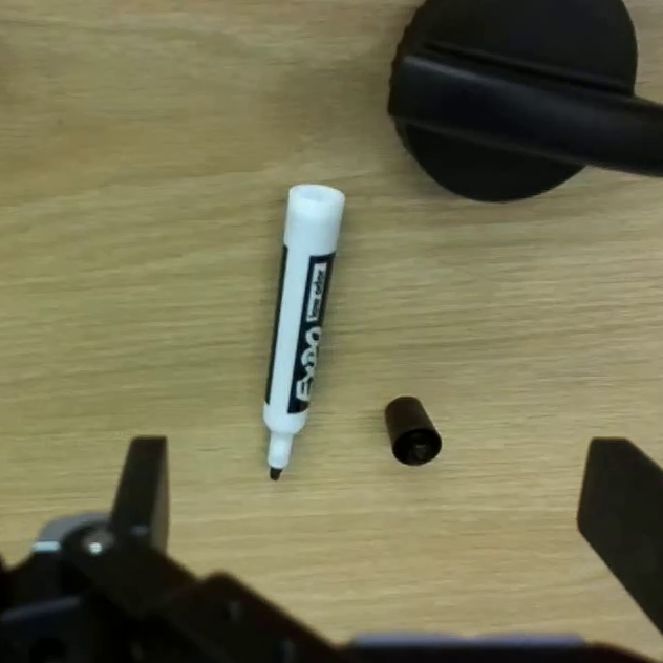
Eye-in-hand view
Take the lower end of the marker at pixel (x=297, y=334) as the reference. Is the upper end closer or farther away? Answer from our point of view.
Closer
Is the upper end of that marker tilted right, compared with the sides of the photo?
Yes
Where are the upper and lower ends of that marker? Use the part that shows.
(x=318, y=184) and (x=276, y=479)
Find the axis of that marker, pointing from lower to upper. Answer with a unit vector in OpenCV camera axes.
[0.14, -0.88, -0.45]
